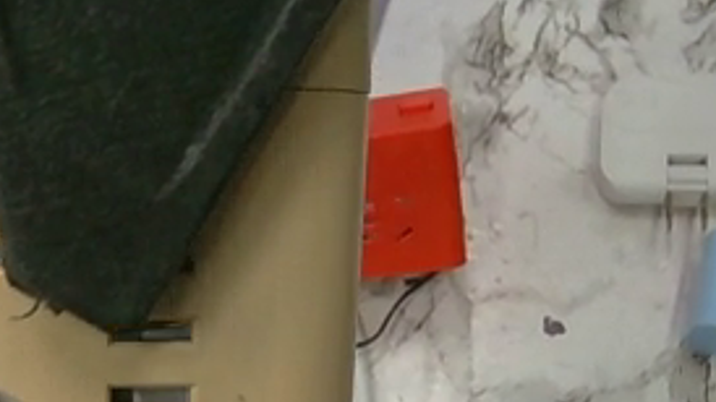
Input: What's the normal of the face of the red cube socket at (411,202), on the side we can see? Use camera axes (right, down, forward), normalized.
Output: (0.02, 0.32, -0.95)
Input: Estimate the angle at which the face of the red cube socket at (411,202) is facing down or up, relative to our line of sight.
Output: down by 19°
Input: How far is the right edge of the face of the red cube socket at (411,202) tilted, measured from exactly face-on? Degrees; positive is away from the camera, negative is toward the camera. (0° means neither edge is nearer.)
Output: 4
